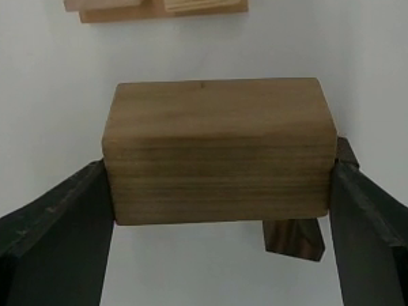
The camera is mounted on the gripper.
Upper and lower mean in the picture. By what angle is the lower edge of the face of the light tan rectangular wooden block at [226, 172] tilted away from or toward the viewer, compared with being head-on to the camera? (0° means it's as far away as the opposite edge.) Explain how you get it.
Normal (right, down, forward): x=-0.02, y=0.57, z=-0.82
Result: away by 36 degrees
